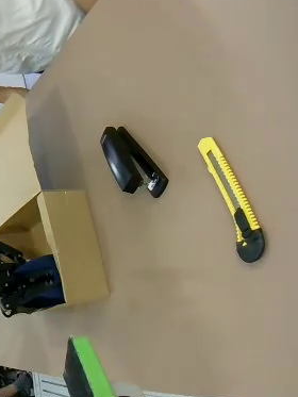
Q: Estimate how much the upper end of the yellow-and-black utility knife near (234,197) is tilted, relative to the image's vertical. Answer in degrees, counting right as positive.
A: -25
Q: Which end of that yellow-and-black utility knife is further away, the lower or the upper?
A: upper
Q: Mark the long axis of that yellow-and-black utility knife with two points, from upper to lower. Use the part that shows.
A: (203,138) and (260,258)
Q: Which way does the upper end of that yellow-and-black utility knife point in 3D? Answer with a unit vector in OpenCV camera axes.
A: [-0.37, -0.85, 0.37]
